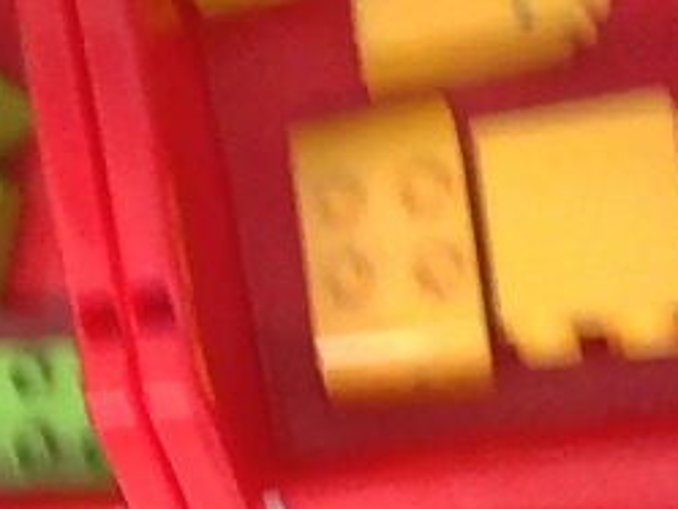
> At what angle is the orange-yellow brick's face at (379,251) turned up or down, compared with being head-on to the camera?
6 degrees up
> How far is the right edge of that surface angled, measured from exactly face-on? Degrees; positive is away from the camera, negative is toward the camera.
-5
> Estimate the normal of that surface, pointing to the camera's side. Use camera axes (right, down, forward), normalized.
[-0.12, -0.11, -0.99]
